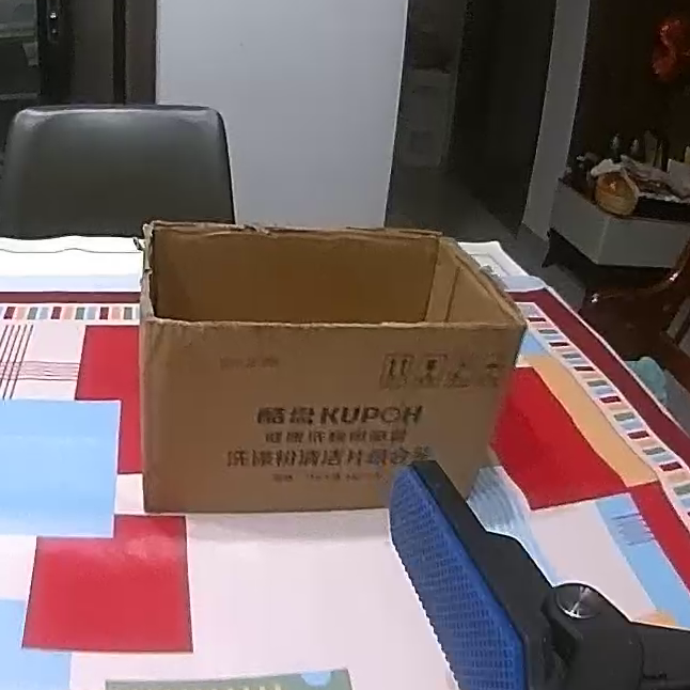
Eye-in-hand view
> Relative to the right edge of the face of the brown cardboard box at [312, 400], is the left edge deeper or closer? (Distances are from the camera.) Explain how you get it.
Normal (right, down, forward): (0.22, 0.54, -0.81)
Result: Closer.
